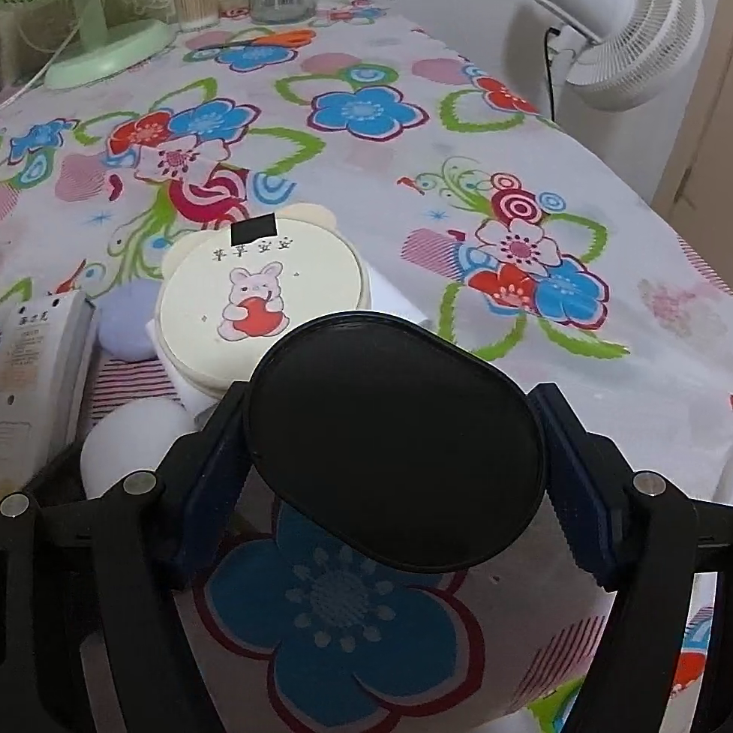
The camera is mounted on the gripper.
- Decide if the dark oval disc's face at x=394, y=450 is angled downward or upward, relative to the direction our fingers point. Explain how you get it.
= Normal (right, down, forward): (-0.01, -0.32, -0.95)
Fingers: (0.05, -0.45, 0.89)
Result: up
